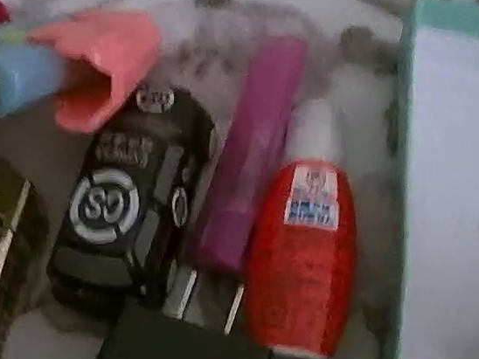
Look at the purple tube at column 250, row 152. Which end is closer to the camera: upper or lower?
lower
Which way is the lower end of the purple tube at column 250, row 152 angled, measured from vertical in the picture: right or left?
left
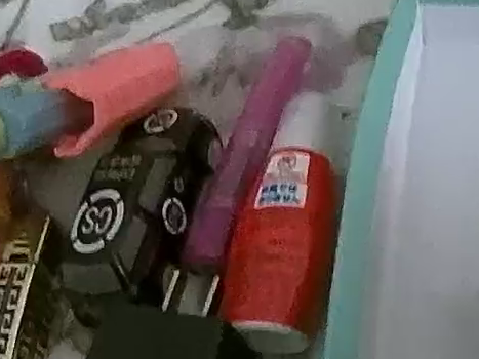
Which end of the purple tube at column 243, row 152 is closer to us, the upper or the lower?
lower
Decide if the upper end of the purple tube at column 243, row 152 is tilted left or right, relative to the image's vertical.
right
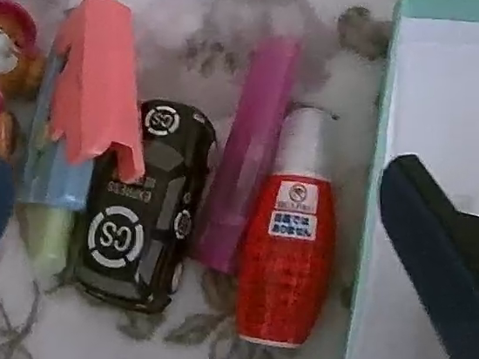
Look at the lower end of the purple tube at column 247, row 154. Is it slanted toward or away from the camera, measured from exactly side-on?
toward
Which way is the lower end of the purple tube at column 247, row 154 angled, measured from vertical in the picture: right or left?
left
